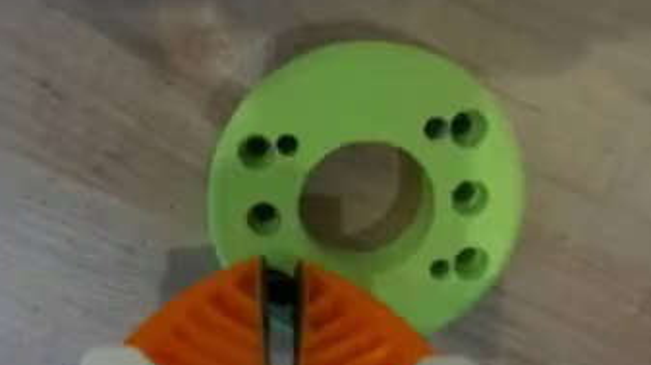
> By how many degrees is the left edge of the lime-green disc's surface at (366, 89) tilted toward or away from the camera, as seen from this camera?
Toward the camera by 8°
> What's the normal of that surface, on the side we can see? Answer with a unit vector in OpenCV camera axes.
x=0.08, y=0.21, z=-0.97
